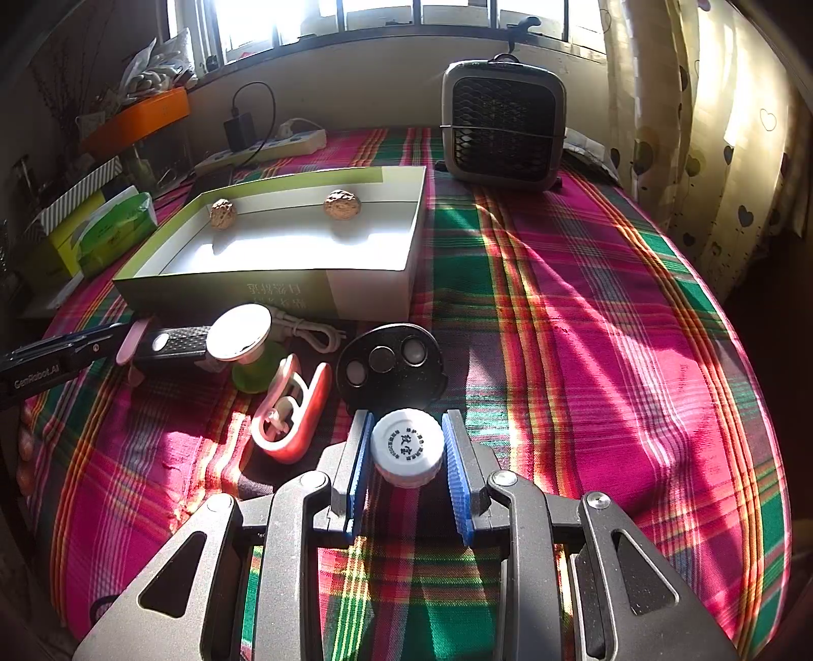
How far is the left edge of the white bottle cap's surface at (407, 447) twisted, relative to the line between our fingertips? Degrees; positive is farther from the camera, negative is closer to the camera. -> 1
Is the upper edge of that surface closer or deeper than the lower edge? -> deeper
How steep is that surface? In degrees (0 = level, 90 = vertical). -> 5°
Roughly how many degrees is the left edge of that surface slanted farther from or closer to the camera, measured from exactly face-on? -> 0°
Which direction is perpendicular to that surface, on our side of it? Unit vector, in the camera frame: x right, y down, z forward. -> x=-0.01, y=-0.59, z=-0.81
